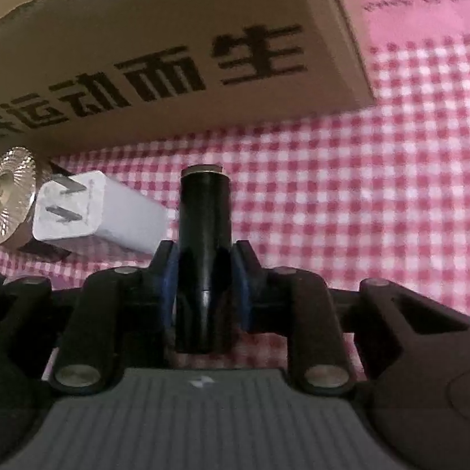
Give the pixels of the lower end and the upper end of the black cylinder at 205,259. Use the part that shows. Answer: 205,353 and 205,164
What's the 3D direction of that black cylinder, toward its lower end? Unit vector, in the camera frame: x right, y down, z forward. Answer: (0.03, 0.91, -0.40)
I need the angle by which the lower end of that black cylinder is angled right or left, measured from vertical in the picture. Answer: 0°
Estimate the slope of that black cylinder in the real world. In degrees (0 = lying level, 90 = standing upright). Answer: 8°
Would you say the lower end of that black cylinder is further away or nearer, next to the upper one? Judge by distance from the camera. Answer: nearer
